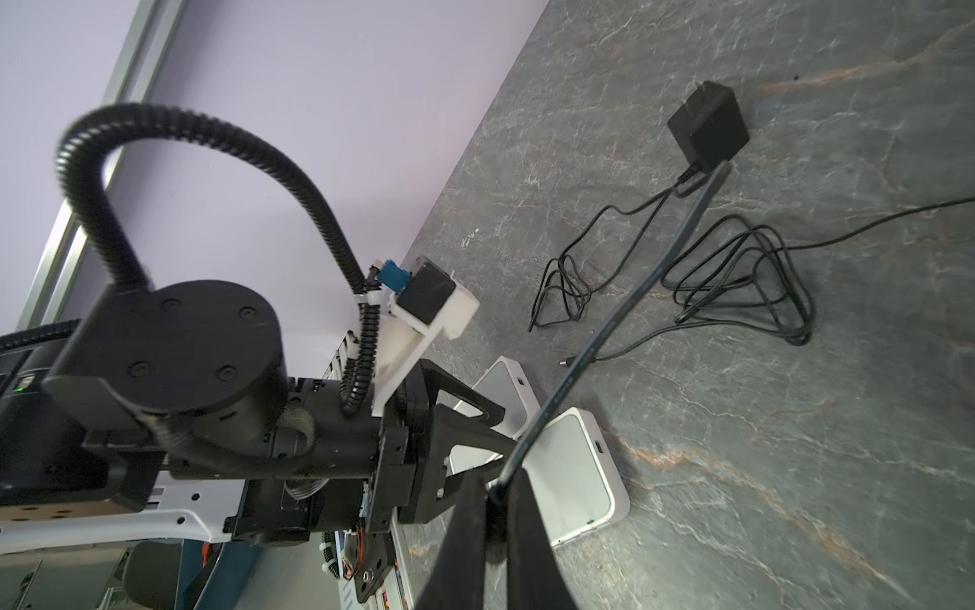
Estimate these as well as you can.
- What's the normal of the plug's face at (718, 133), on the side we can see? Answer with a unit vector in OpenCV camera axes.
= (0.30, 0.64, -0.70)
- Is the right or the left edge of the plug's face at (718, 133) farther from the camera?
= the right edge
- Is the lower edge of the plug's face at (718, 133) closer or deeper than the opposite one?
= deeper
